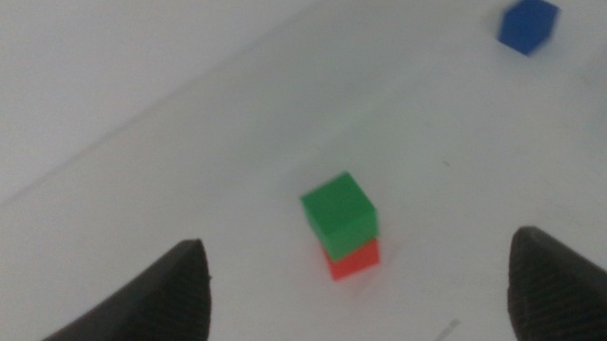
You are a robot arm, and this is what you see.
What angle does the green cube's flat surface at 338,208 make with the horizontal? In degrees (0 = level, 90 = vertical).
1°

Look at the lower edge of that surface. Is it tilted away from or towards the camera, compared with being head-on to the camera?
Towards

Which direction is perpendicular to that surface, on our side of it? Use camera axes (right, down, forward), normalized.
x=-0.18, y=-0.57, z=-0.80

